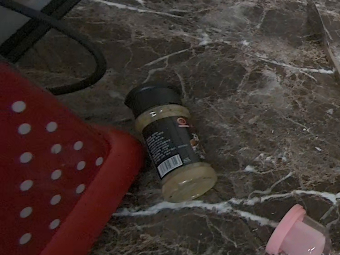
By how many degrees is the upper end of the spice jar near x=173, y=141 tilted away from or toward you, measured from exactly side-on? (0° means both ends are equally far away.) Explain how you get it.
Ends: upper x=149, y=82; lower x=195, y=198
Axis, lower to upper (right, down, forward): (-0.28, -0.81, 0.52)
Result: 30 degrees away from me
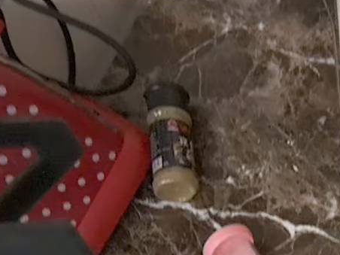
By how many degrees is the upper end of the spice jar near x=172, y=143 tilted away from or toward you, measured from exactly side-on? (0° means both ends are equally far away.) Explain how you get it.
Ends: upper x=166, y=82; lower x=178, y=202
Axis, lower to upper (right, down, forward): (-0.04, -0.84, 0.54)
Result: 32 degrees away from me
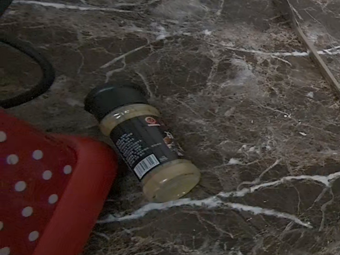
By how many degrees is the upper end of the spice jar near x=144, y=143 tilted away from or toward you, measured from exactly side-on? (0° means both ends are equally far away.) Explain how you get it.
Ends: upper x=106, y=83; lower x=179, y=198
Axis, lower to upper (right, down, forward): (-0.40, -0.75, 0.52)
Result: 31 degrees away from me
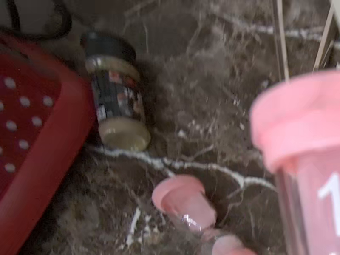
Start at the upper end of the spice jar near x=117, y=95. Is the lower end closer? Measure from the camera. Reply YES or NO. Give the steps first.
Ends: lower x=127, y=150; upper x=106, y=33
Axis, upper to lower (right, down, forward): (0.06, 0.87, -0.50)
Result: YES
